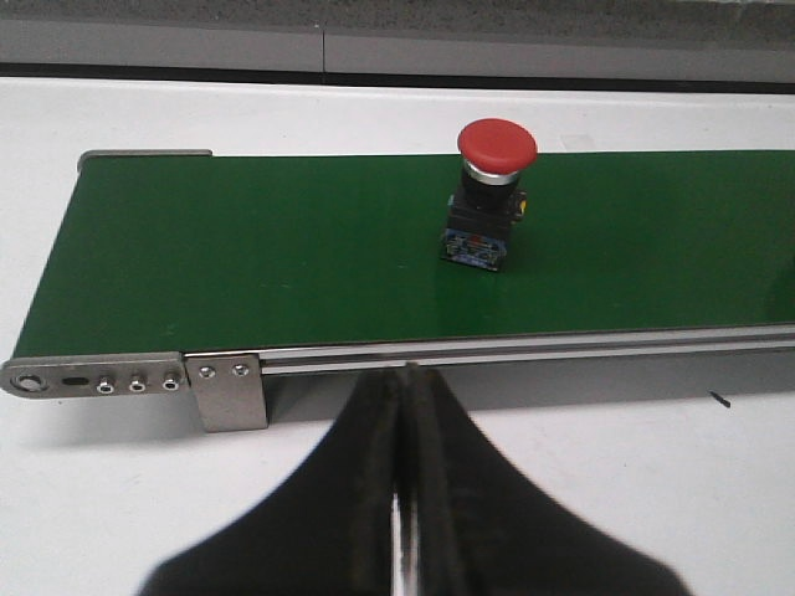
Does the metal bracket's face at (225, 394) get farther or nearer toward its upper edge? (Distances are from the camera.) nearer
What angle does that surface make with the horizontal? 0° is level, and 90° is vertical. 90°
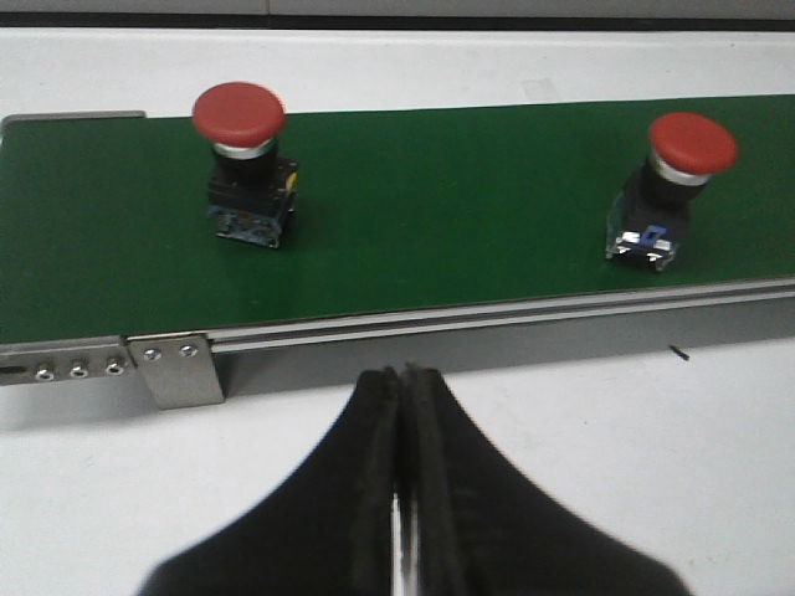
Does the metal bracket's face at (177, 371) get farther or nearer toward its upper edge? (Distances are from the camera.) nearer
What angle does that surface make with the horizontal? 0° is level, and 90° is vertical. 90°
